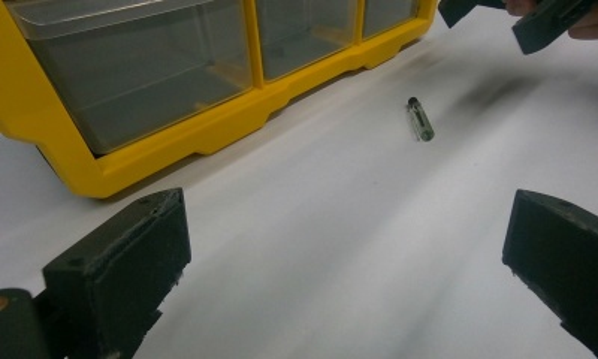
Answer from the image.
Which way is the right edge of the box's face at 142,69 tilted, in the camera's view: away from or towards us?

Away.

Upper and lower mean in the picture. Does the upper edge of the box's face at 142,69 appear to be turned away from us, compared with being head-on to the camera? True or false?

False.

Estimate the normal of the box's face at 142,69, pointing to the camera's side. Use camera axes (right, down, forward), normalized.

x=0.72, y=0.49, z=-0.49

